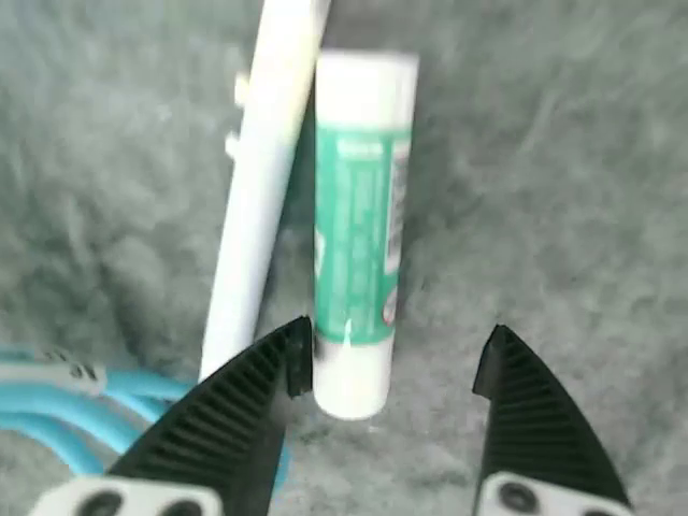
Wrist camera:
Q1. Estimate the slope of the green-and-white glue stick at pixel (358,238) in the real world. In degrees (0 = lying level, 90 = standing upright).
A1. 0 deg.

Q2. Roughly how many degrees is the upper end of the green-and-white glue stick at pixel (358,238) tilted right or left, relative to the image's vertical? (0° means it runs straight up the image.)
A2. Right by 3 deg.

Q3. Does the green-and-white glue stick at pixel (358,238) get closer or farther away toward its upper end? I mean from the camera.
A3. Closer.

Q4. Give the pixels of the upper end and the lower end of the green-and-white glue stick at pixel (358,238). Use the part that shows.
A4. (369,51) and (347,419)

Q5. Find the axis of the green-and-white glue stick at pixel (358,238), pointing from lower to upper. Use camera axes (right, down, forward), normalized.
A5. x=0.04, y=-0.93, z=-0.37

